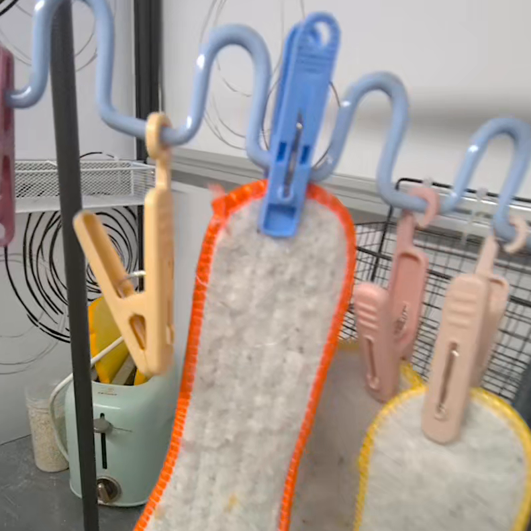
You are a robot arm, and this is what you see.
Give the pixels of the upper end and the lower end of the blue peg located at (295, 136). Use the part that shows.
(312, 12) and (280, 238)
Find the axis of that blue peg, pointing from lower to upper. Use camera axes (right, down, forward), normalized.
(0.13, -0.99, -0.06)
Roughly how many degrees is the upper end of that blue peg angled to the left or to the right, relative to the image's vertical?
Right by 8°.
